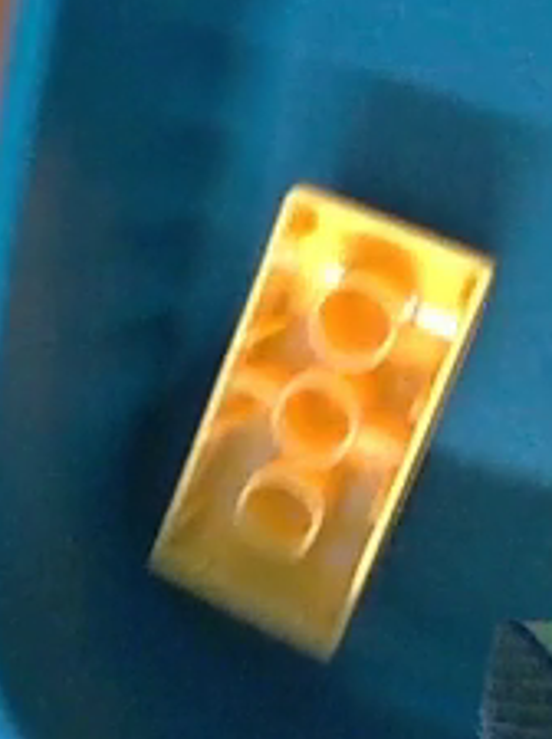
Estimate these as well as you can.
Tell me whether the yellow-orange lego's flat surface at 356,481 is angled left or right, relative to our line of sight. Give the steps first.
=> Normal (right, down, forward): [-0.22, 0.15, -0.96]
Result: Left.
